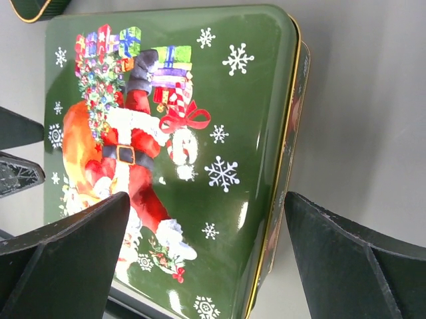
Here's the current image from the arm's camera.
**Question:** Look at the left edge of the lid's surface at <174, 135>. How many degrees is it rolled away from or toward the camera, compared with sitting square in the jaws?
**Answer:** away from the camera by 29°

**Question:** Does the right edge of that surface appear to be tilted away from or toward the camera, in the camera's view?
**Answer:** toward the camera

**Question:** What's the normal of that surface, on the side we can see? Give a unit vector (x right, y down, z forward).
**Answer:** x=-0.47, y=0.12, z=-0.88

